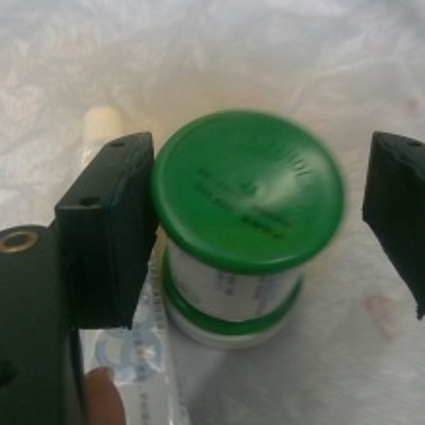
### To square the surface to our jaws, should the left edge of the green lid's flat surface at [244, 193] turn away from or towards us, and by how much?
turn it 5° away from us

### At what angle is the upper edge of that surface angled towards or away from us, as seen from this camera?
32° away

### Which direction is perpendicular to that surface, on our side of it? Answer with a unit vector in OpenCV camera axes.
x=0.04, y=-0.49, z=-0.87

